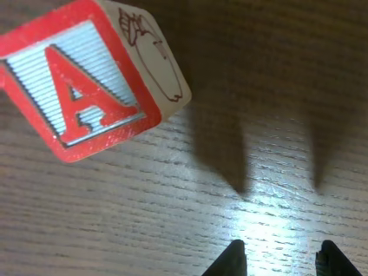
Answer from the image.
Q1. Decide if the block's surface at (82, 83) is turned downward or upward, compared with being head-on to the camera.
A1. down

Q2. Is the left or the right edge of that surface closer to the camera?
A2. right

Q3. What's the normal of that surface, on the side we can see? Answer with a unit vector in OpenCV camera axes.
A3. [-0.23, 0.32, -0.92]

